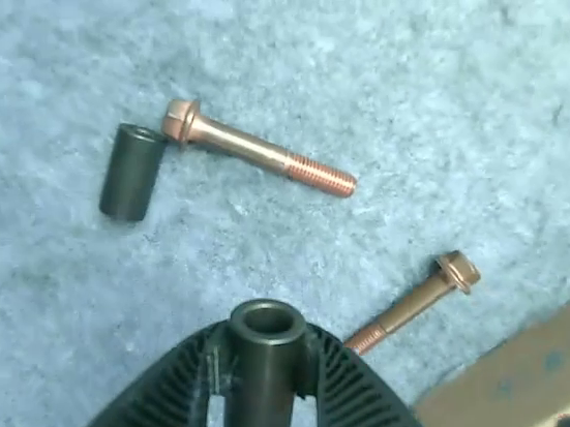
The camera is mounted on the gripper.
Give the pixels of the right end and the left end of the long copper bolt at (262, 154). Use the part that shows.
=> (353, 190) and (165, 114)
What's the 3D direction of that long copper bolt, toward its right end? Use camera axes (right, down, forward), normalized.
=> (0.92, 0.34, 0.21)
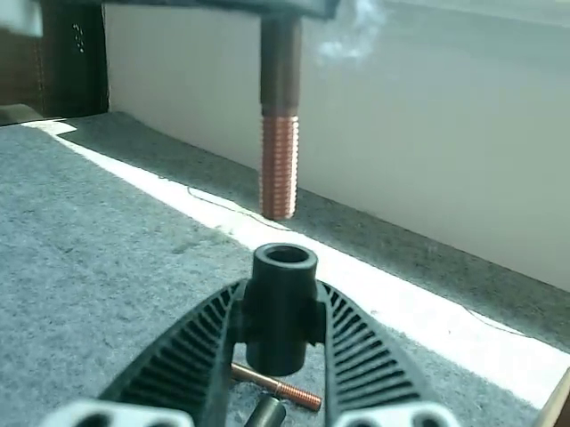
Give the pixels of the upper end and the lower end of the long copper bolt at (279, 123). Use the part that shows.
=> (281, 15) and (277, 219)
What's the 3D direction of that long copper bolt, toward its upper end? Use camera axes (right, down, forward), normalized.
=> (0.02, -0.94, -0.33)
